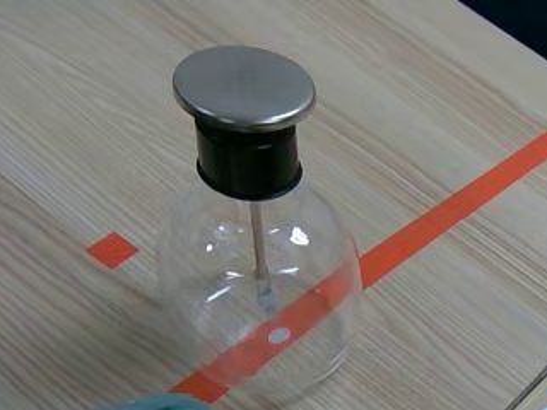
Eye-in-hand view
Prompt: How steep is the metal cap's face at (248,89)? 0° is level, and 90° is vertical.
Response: 1°

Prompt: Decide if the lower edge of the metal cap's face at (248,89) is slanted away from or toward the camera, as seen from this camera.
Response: Toward the camera

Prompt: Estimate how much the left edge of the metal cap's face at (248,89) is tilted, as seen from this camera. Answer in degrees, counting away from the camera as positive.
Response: 6

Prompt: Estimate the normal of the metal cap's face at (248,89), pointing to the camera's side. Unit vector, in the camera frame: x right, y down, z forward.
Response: [-0.06, -0.74, -0.67]

